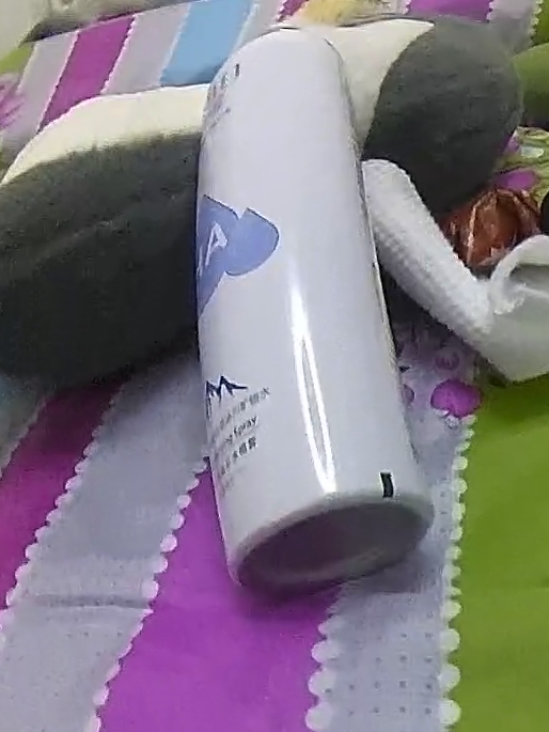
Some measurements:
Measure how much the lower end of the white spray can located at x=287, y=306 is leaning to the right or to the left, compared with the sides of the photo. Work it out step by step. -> Ends: lower x=336, y=582; upper x=280, y=30
Result: 6° right
